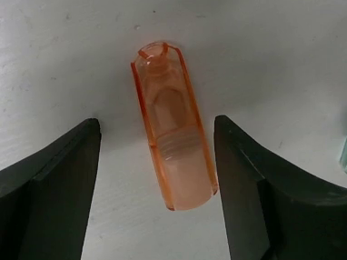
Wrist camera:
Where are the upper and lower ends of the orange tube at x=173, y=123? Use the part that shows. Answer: x=154, y=43 and x=194, y=207
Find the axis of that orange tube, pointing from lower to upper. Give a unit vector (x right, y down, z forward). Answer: [-0.20, -0.81, -0.55]
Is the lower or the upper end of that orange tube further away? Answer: Lower
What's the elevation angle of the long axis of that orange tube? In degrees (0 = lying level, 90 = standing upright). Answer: 4 degrees
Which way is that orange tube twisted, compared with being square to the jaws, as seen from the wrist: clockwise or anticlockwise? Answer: Anticlockwise
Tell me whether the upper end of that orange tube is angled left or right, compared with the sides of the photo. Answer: Left
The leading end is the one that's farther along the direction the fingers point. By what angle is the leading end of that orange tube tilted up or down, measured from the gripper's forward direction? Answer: 66 degrees up
